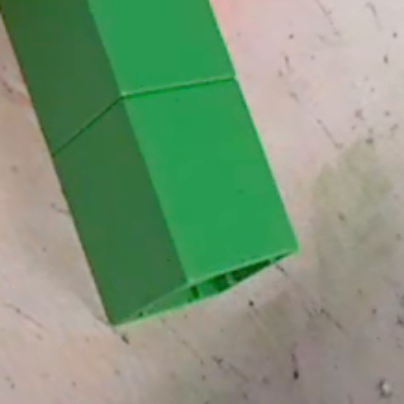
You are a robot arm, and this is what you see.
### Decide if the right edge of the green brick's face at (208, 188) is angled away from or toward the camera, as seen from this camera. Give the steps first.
Normal (right, down, forward): x=0.51, y=-0.33, z=-0.79
Result: Away.

